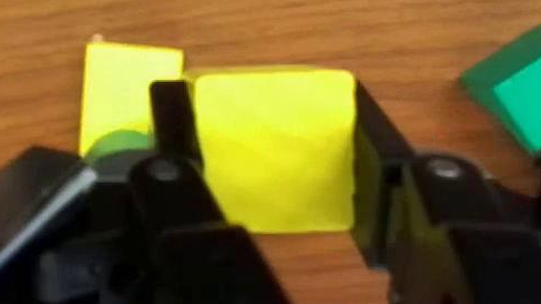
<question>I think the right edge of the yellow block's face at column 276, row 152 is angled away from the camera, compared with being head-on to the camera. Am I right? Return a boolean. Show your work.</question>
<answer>Normal (right, down, forward): [0.18, 0.20, -0.96]
Result: True</answer>
